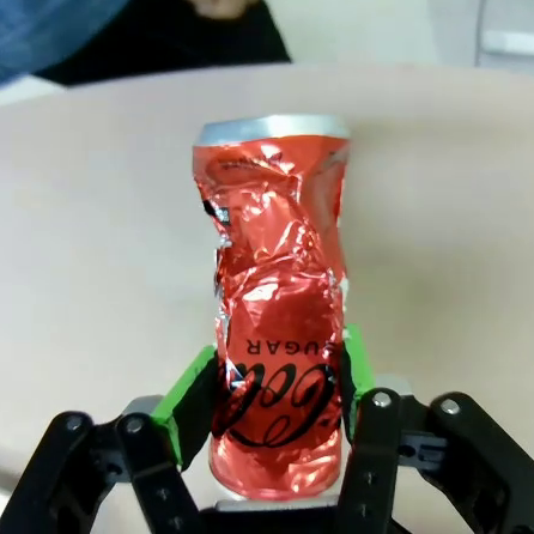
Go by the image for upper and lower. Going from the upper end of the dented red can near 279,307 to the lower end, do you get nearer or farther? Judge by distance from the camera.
Farther.
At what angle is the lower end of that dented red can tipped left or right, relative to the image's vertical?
0 deg.
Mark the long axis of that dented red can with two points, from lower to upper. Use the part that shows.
276,498 and 280,115
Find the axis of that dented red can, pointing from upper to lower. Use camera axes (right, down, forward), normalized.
[0.00, 1.00, 0.08]
